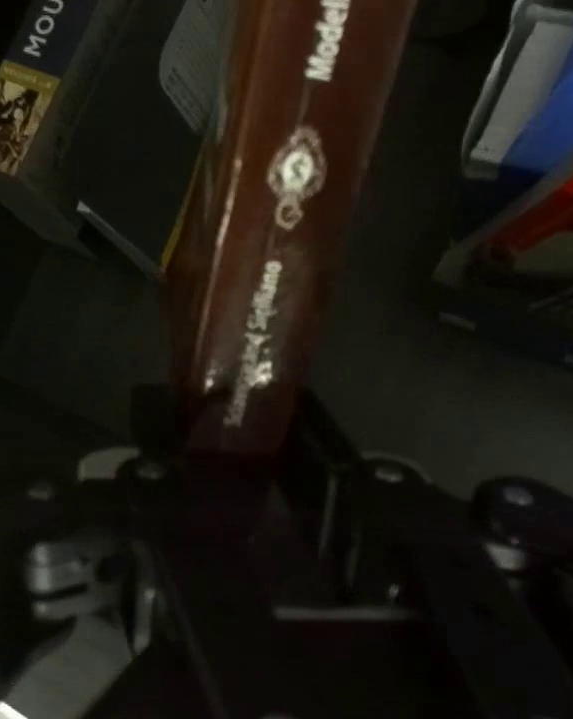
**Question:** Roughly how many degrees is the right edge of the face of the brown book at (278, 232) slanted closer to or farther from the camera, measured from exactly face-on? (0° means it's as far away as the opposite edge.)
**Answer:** 10 deg farther from the camera.

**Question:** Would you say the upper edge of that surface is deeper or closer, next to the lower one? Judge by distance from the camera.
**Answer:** Closer.

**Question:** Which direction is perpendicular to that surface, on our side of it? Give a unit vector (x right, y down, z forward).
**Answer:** [0.16, 0.42, -0.89]

